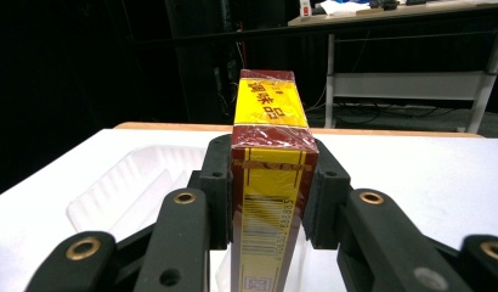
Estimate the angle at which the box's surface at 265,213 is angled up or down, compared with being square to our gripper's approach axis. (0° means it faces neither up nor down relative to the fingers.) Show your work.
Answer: Normal (right, down, forward): x=0.00, y=0.52, z=-0.85
Fingers: x=-0.04, y=-0.31, z=0.95
Result: 13 degrees down
